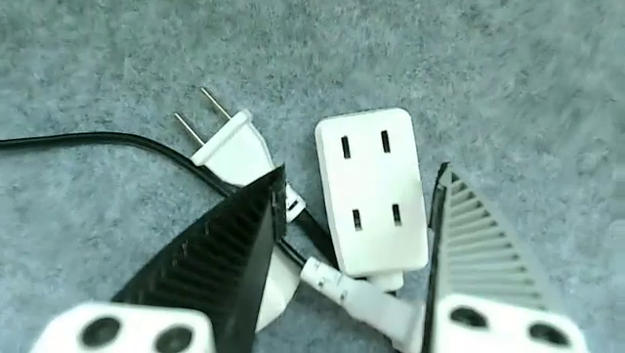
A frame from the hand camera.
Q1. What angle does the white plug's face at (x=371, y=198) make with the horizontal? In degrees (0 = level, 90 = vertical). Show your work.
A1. Normal (right, down, forward): [-0.09, 0.11, -0.99]
Up: [-0.10, 0.14, -0.98]
Result: 2°

